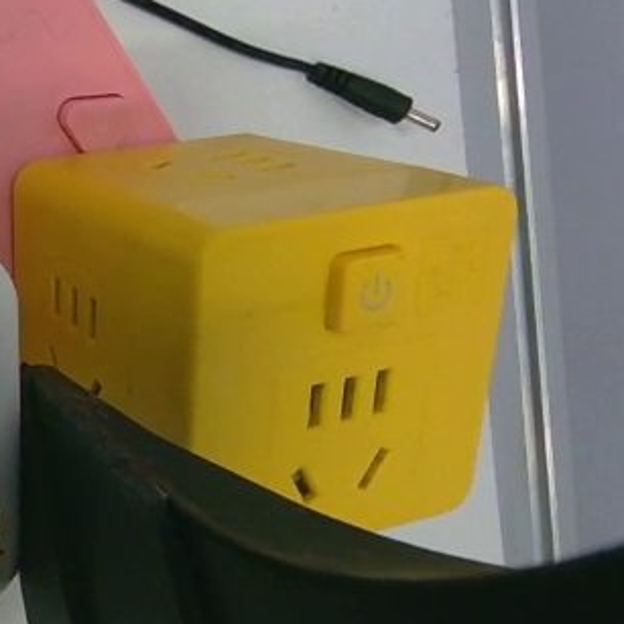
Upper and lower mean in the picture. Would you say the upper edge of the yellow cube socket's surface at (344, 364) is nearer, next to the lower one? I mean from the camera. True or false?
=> true
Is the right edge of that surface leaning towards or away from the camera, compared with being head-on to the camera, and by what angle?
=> away by 45°
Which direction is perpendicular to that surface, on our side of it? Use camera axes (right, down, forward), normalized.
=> x=0.66, y=0.27, z=-0.70
